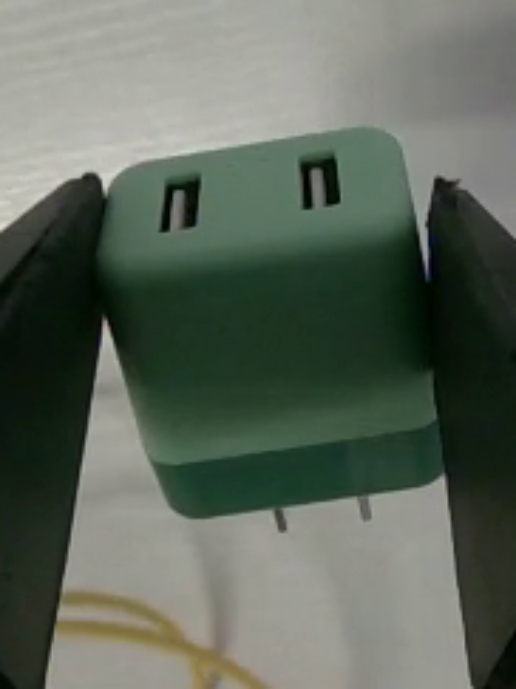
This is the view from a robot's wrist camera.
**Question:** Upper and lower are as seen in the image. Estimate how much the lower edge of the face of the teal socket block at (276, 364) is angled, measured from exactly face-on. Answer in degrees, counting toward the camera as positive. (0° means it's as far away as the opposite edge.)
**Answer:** -42

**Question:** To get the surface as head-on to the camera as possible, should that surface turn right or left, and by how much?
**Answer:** Turn it 2° left

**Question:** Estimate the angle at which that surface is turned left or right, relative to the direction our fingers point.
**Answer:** 3° right

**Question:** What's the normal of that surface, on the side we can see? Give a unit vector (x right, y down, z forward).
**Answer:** x=0.01, y=0.66, z=-0.75

